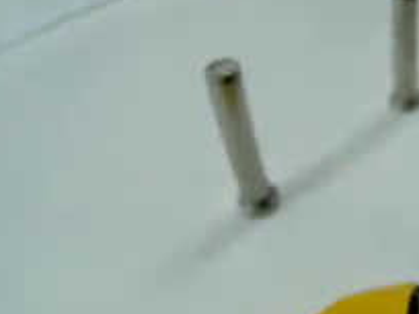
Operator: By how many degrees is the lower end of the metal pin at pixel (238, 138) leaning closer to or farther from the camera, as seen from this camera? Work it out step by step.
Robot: Ends: lower (264, 215); upper (218, 59)
Axis, upper to lower (right, down, forward): (0.28, 0.74, 0.61)
Result: 38° farther.
